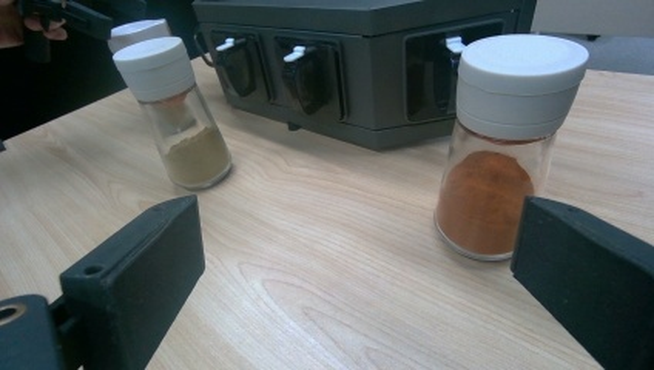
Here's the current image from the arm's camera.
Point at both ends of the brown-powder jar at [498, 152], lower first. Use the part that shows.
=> [466, 256] and [534, 35]
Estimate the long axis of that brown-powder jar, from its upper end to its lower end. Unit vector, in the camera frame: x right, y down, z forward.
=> (0.06, 0.77, 0.63)
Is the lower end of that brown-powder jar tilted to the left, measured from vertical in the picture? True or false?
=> True.
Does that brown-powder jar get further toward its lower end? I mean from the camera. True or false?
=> True.
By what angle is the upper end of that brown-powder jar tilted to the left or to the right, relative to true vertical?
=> Right by 4 degrees.
